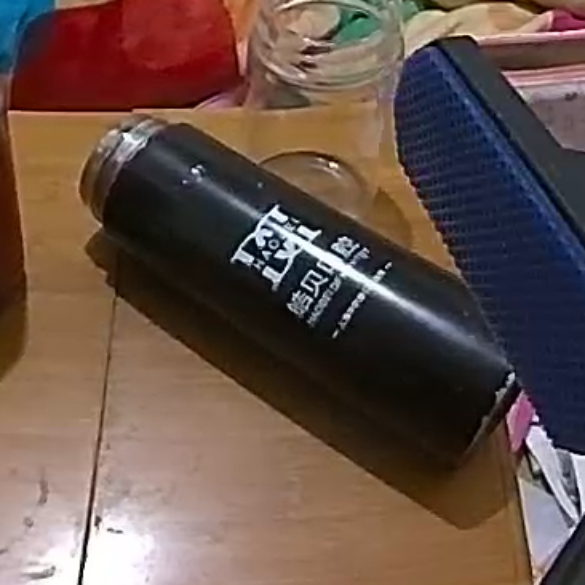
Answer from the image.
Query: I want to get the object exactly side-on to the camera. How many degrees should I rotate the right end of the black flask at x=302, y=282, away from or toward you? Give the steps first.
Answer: Ends: right x=504, y=413; left x=101, y=139
Axis, left to right (right, down, forward): [0.76, 0.56, -0.33]
Result: turn it 20 degrees away from me
